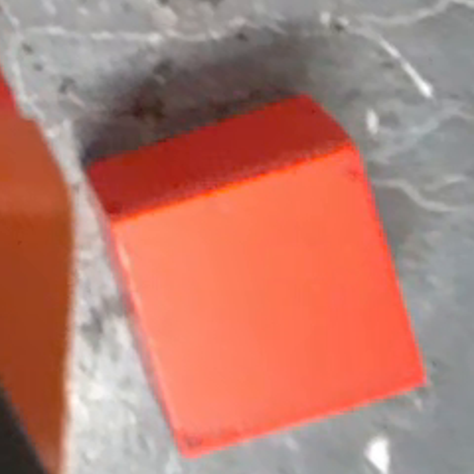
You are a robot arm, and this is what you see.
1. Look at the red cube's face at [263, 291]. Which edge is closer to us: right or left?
The left edge.
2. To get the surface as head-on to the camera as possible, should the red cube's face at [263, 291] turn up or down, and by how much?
Turn it up by 29°.
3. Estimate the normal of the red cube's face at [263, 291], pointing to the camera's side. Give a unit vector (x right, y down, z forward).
[0.30, 0.43, -0.85]
